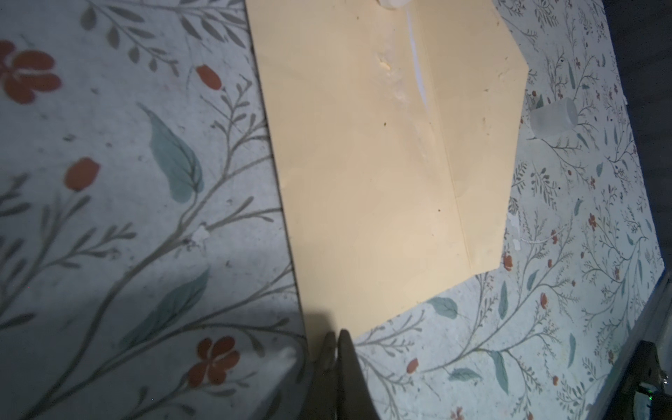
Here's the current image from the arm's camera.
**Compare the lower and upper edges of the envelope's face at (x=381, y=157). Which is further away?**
Upper.

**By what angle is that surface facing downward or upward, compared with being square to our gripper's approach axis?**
33° up.

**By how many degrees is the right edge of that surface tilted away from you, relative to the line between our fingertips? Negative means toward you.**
27

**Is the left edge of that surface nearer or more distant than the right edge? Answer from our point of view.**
Nearer.

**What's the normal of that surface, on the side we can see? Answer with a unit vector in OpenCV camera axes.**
x=0.46, y=-0.10, z=-0.88

